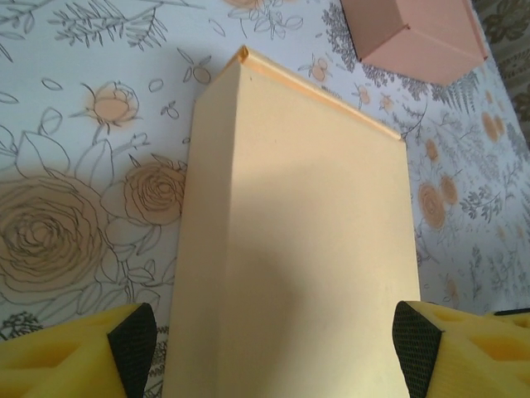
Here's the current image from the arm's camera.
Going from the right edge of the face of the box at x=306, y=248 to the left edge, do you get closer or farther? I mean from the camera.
closer
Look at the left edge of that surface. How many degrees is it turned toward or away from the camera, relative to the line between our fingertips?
36 degrees toward the camera
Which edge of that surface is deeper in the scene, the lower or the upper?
the upper edge
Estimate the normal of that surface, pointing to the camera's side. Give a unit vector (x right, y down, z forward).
(0.57, -0.23, -0.79)
